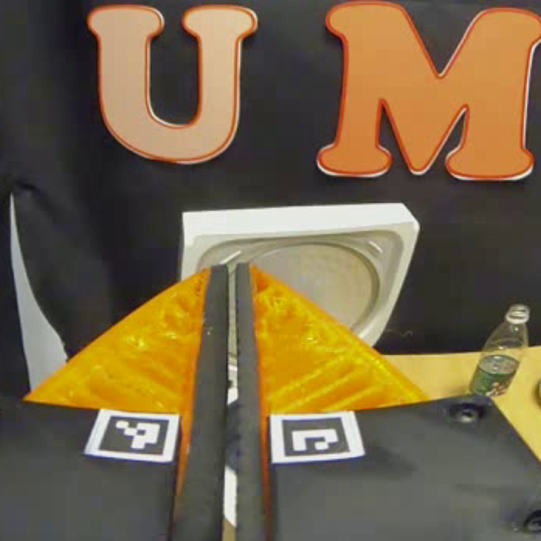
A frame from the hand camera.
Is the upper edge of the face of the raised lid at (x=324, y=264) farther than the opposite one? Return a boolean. False
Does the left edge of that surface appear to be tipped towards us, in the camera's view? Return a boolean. True
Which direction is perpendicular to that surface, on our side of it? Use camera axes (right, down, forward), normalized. [0.21, 0.63, -0.74]
